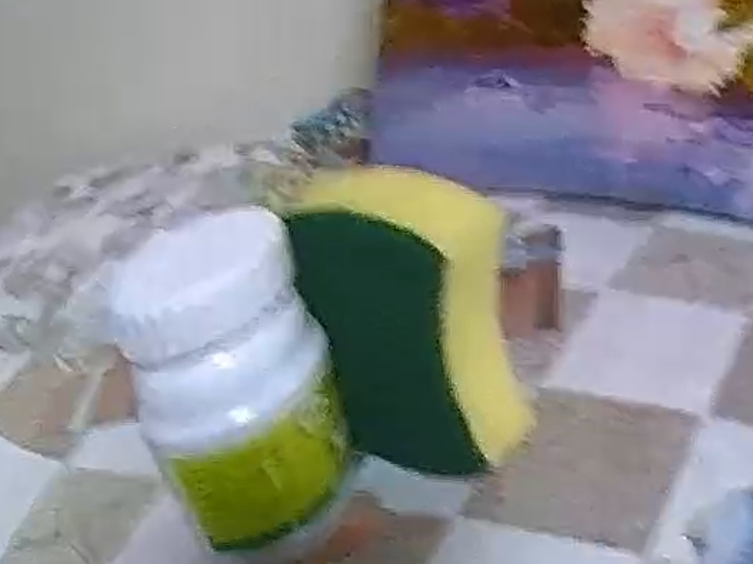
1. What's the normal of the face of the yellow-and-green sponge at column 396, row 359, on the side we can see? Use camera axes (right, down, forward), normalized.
(-0.54, 0.53, -0.65)
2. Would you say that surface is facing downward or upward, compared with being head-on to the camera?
downward
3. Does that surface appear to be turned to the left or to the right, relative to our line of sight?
to the left
